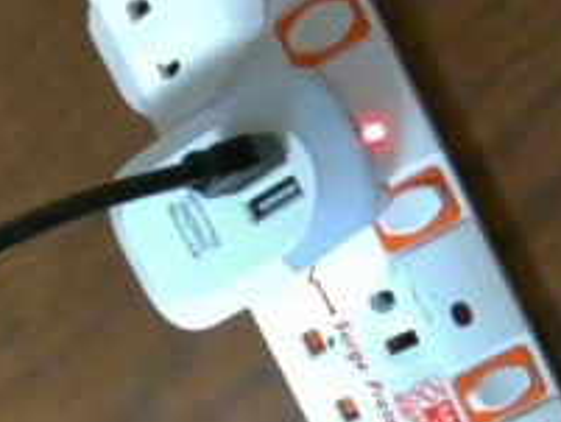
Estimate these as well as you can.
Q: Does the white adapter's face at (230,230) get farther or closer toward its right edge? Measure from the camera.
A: closer
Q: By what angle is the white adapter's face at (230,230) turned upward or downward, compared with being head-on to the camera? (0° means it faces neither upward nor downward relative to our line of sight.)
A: 8 degrees downward
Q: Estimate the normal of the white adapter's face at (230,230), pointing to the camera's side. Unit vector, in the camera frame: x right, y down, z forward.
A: x=-0.24, y=0.11, z=-0.97
